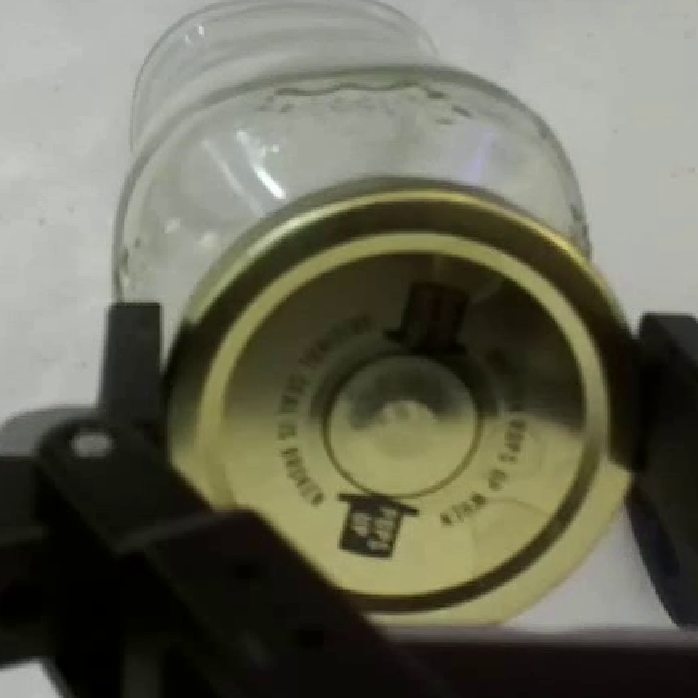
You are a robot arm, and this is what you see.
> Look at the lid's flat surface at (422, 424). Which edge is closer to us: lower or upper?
The upper edge.
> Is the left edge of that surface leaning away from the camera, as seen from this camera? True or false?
False.
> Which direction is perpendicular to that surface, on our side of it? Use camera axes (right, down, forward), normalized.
(0.15, 0.19, -0.97)
